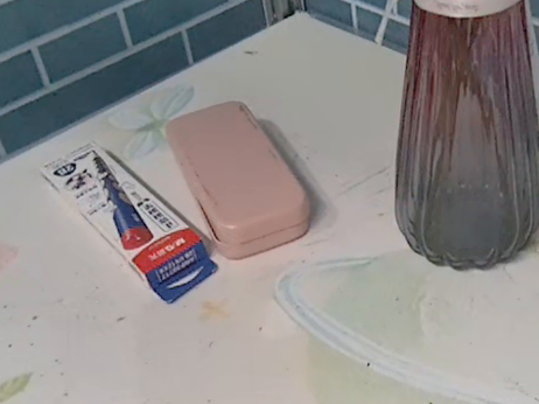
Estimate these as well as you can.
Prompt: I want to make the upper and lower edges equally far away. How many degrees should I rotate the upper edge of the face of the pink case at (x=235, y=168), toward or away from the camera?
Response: turn it 58 degrees toward the camera

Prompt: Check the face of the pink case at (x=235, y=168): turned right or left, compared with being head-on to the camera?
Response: left

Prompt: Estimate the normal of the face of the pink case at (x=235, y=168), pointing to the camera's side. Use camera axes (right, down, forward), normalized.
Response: (-0.16, -0.81, -0.56)

